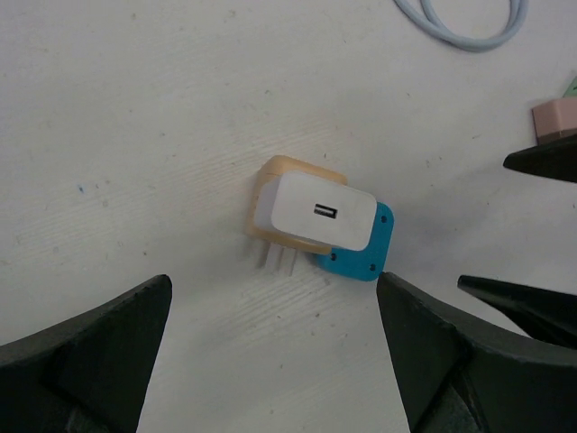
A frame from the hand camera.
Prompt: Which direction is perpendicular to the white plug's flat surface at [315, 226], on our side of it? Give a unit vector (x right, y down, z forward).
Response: x=0.26, y=-0.03, z=-0.96

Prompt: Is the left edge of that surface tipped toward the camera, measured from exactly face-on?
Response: Yes.

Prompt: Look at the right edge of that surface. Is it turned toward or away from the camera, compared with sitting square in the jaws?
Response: Away.

